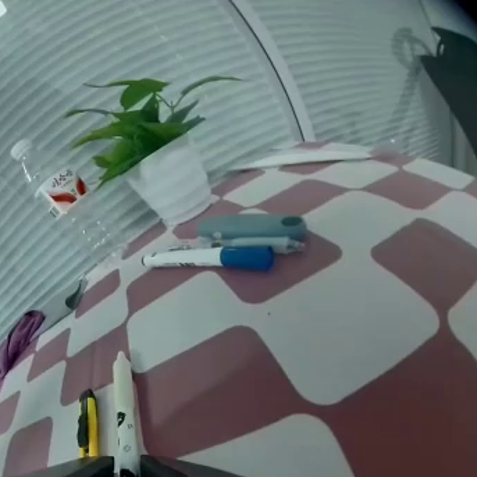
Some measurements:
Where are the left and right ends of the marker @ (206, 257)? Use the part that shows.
(142, 260) and (273, 259)
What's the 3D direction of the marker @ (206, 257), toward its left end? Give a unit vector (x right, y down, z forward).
x=-0.86, y=0.04, z=0.50
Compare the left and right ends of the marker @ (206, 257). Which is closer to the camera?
Right.
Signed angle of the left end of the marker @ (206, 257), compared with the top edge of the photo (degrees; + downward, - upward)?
0
